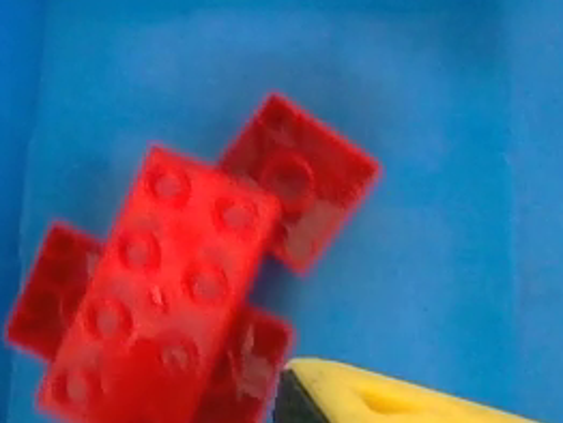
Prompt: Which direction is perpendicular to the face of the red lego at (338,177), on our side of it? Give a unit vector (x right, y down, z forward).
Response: (-0.08, 0.00, -1.00)

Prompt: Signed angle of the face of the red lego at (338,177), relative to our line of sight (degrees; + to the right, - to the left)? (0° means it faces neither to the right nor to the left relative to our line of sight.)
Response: -1

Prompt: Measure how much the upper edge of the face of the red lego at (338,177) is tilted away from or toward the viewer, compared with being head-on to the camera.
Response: away from the viewer by 2°

